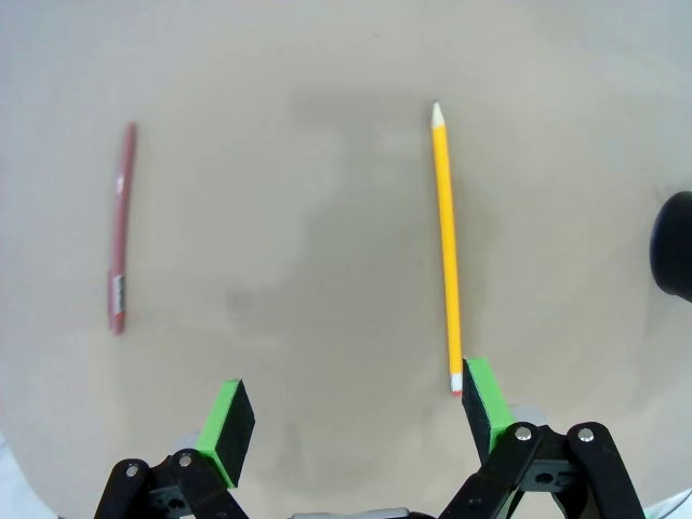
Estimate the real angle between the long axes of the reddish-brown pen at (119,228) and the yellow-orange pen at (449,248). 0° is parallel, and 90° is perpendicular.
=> 19°.
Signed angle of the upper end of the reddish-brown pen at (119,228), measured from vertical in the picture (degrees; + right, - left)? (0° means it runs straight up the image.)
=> 4
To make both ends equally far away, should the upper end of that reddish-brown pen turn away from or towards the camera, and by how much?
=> Turn it 13° away from the camera.
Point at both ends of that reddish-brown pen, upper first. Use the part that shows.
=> (133,122) and (116,334)
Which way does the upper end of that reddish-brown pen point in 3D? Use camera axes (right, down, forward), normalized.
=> [0.20, -0.95, -0.22]
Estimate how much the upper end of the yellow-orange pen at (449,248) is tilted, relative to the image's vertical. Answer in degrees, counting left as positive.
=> 4
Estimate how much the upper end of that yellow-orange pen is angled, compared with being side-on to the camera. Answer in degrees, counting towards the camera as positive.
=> 15
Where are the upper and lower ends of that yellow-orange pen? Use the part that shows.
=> (433,102) and (455,395)
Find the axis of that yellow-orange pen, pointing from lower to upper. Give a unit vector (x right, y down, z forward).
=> [-0.13, -0.97, -0.22]
